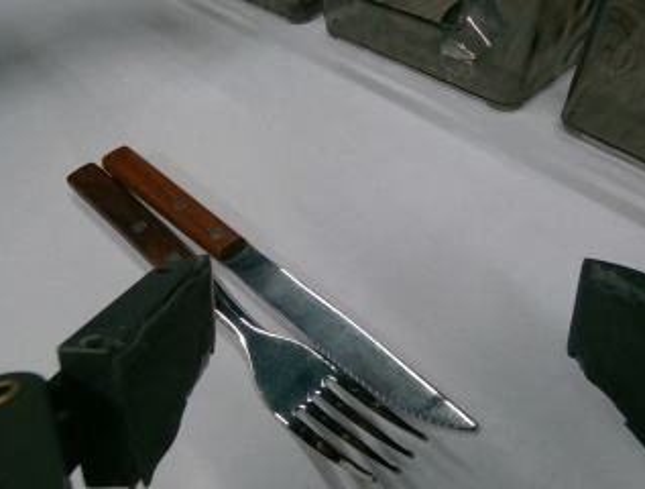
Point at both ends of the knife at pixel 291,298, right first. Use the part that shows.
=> 469,439 and 108,153
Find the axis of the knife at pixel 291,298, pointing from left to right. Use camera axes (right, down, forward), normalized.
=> (0.73, 0.51, -0.45)
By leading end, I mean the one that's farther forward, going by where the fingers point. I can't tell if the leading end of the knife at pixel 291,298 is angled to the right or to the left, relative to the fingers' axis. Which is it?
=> Left
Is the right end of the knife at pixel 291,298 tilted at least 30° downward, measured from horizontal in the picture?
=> Yes
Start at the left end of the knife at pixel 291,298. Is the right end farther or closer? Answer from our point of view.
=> Closer
